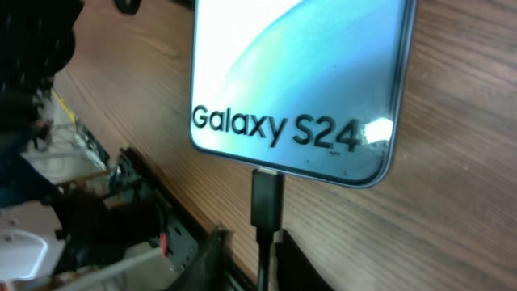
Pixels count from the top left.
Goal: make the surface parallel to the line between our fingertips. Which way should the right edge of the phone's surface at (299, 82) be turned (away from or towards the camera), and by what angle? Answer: Turn it 30 deg away from the camera.
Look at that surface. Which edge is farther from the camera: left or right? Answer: The left edge.
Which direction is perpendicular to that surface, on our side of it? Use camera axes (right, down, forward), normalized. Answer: x=-0.50, y=0.08, z=-0.86
